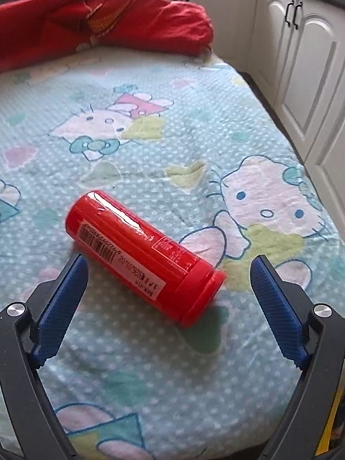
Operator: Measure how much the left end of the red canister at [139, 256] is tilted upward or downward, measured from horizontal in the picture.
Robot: up by 37°
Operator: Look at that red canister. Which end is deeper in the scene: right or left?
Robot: left
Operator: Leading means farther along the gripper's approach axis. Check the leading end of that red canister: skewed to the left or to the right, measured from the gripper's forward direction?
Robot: left
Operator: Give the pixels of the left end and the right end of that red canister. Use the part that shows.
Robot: [73, 203] and [209, 305]
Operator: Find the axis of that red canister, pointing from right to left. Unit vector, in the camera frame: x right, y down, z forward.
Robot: (-0.80, -0.53, 0.28)
